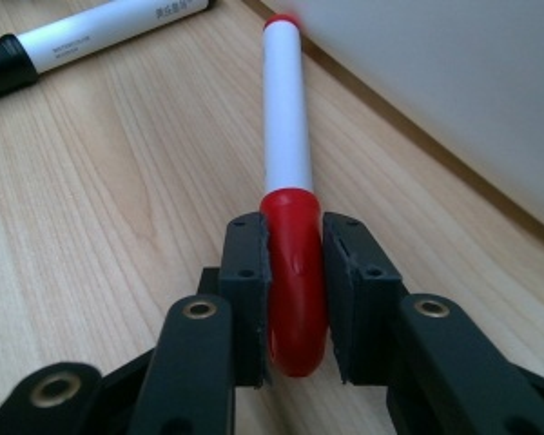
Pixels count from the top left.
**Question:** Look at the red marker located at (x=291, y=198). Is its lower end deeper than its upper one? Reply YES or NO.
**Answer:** NO

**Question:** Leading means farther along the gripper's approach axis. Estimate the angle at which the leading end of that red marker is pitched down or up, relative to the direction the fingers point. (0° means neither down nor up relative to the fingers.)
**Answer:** up by 42°

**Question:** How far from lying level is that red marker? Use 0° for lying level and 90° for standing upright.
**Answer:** 1°

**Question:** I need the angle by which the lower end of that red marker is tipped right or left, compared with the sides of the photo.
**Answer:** right by 4°

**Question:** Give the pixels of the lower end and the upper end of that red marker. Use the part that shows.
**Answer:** (x=304, y=376) and (x=277, y=15)

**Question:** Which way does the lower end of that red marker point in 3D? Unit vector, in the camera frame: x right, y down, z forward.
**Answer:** [0.04, 0.87, -0.50]

